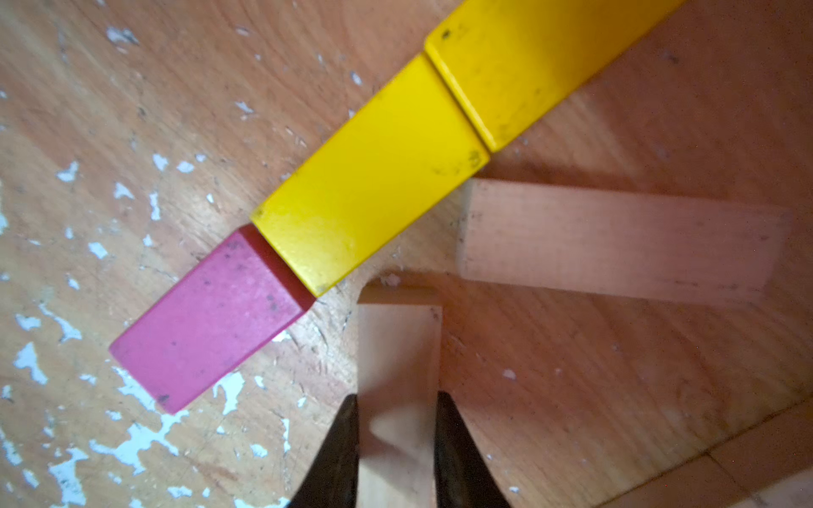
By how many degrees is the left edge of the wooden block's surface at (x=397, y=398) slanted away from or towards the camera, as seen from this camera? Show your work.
Normal (right, down, forward): x=0.00, y=0.20, z=-0.98
Result: 2 degrees away

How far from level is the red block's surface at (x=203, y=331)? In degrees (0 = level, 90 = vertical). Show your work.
Normal (right, down, forward): x=-0.05, y=0.27, z=-0.96
Up: x=-0.05, y=0.26, z=-0.96
Result: 1 degree

